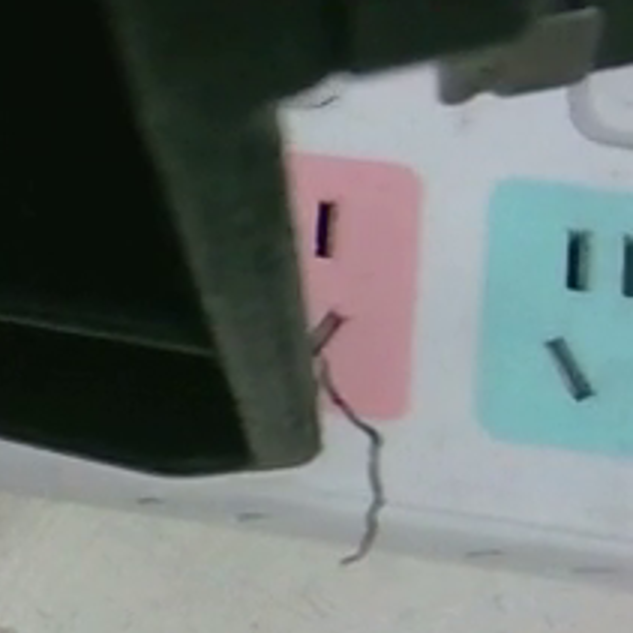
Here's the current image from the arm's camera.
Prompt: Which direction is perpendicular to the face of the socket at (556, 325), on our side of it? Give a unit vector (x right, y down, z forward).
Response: [0.50, -0.09, -0.86]

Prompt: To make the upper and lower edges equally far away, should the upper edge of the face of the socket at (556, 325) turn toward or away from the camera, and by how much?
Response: turn it toward the camera by 6°

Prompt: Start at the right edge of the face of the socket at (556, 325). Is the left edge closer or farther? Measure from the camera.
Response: closer

